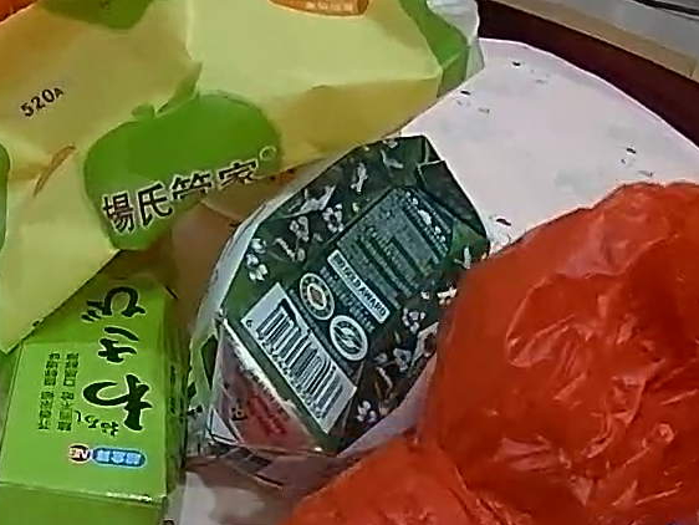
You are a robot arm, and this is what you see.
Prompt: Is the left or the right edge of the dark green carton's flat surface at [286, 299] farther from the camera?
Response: The right edge.

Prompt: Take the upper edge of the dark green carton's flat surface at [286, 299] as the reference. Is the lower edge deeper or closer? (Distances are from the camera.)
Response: Closer.

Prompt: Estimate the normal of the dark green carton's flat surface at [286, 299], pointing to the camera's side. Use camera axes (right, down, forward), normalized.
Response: (0.70, -0.41, -0.58)

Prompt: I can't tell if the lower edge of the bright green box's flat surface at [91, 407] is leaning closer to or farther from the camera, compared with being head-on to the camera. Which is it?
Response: Closer to the camera.

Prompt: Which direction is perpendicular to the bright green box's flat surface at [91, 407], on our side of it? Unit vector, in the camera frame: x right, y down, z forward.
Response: (0.28, -0.84, -0.47)

